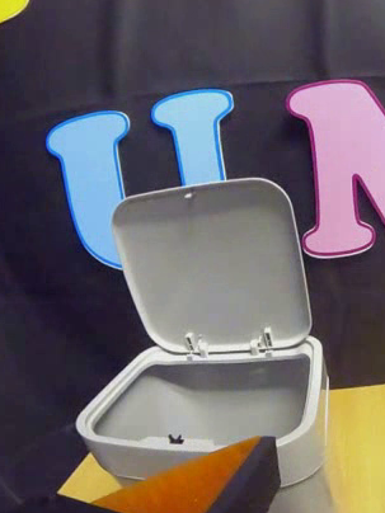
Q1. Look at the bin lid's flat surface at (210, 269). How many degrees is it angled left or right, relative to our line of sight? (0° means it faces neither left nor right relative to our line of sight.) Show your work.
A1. Normal (right, down, forward): x=-0.29, y=0.34, z=-0.90
Result: left by 16°

